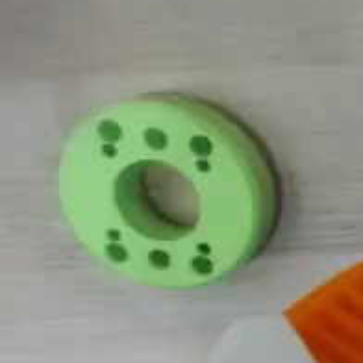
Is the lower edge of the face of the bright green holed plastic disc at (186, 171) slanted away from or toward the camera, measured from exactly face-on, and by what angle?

17 degrees away from the camera

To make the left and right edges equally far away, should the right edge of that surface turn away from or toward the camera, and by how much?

Turn it 30 degrees away from the camera

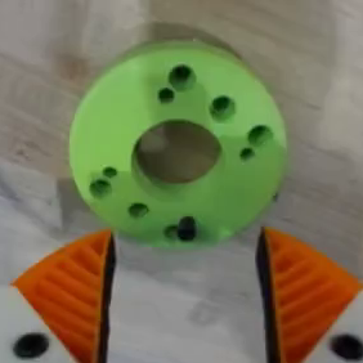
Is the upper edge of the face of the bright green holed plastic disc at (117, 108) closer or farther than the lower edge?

Closer

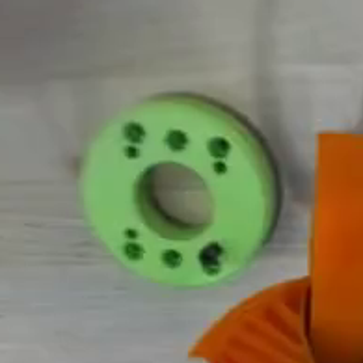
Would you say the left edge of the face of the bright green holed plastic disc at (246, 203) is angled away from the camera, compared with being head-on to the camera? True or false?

True

